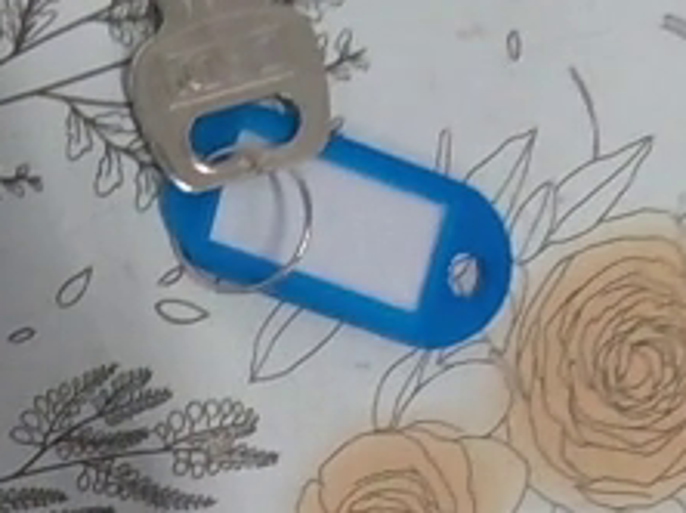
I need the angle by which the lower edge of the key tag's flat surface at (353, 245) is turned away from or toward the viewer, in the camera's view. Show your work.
Normal (right, down, forward): x=0.42, y=-0.11, z=-0.90
Result: 8° toward the viewer
